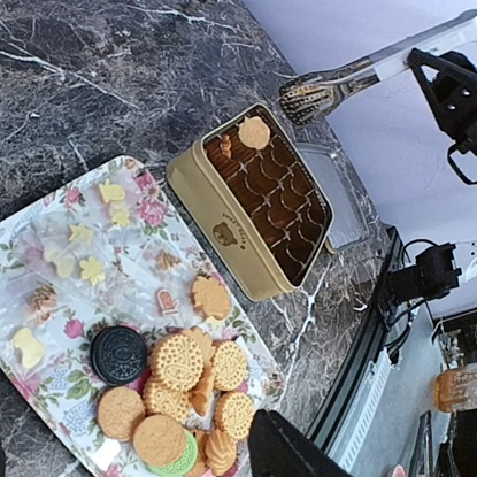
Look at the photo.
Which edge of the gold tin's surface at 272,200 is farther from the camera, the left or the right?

The right edge

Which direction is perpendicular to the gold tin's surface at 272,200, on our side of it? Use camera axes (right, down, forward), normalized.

[0.69, -0.33, -0.65]

